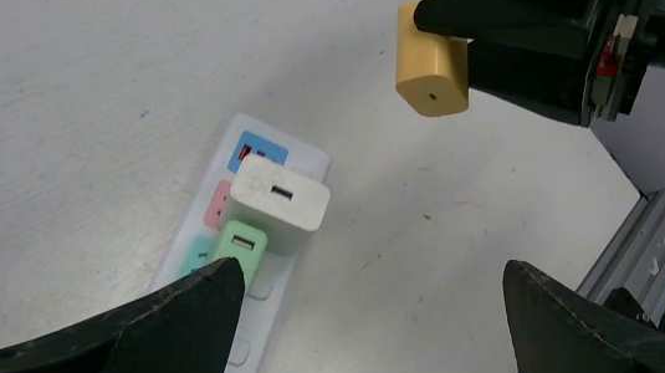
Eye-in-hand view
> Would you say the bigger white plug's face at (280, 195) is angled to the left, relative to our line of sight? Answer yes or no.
No.
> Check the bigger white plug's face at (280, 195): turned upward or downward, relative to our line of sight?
Upward.
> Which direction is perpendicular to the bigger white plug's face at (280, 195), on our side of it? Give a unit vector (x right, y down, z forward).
(0.32, -0.39, -0.86)
